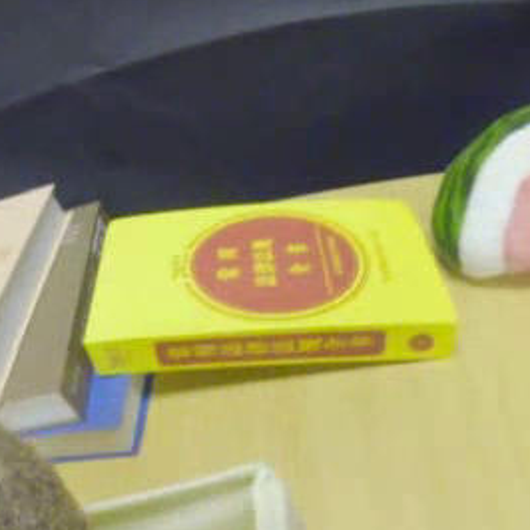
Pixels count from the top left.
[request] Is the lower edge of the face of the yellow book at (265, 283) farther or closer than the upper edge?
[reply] closer
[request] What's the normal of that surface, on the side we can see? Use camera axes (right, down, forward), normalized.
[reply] [-0.07, -0.77, -0.63]
